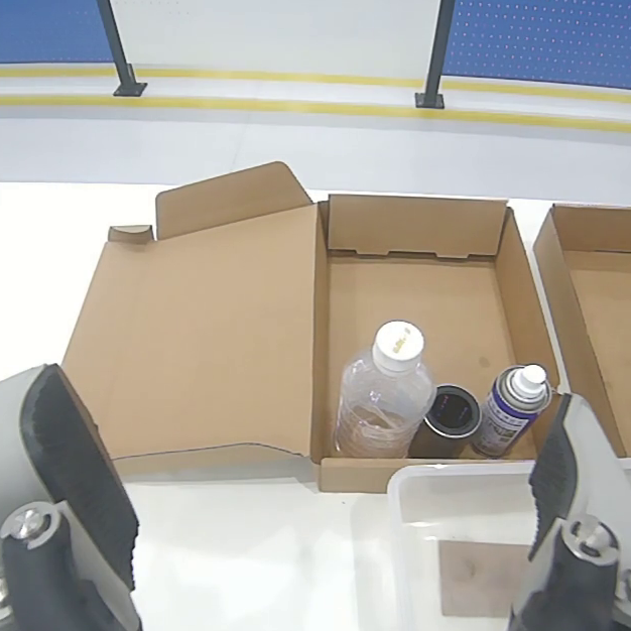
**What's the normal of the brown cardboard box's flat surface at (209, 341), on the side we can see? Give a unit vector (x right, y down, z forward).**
x=-0.28, y=-0.61, z=-0.74

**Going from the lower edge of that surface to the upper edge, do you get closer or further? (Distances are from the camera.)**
further

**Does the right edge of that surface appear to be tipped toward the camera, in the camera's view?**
yes

